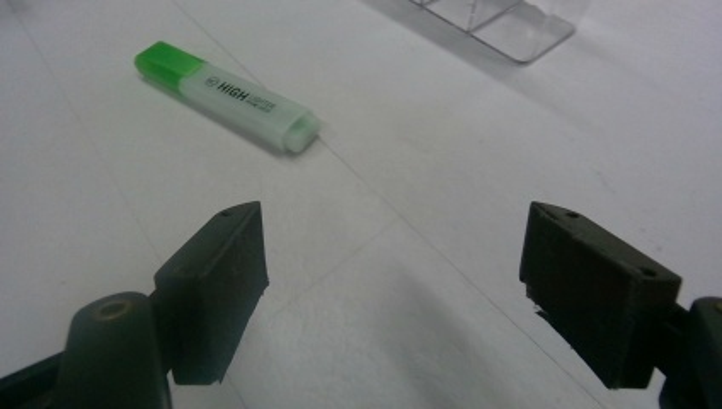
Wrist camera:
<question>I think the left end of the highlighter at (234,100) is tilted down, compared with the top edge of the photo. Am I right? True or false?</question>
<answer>False</answer>
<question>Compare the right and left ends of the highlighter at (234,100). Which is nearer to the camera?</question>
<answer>Right</answer>
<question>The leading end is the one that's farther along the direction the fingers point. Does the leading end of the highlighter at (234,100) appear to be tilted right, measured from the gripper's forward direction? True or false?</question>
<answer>False</answer>
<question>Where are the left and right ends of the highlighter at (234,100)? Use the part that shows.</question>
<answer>(137,52) and (314,140)</answer>
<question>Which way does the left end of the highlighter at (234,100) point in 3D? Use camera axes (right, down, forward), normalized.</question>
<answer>x=-0.84, y=-0.45, z=0.31</answer>
